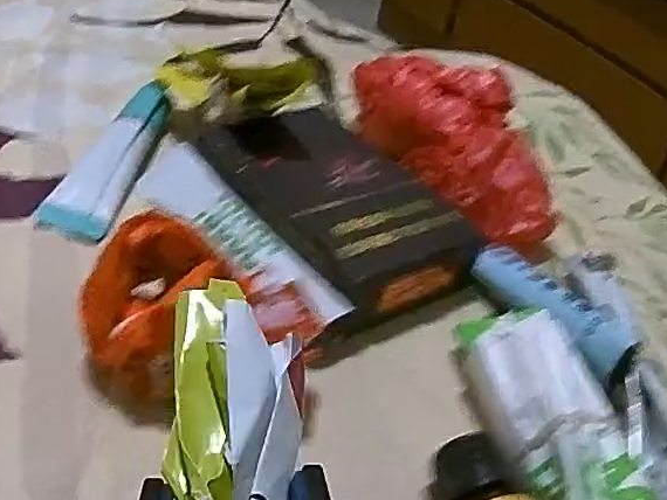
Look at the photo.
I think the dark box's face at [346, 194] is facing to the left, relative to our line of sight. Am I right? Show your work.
Normal (right, down, forward): x=0.19, y=-0.77, z=-0.60
Result: No
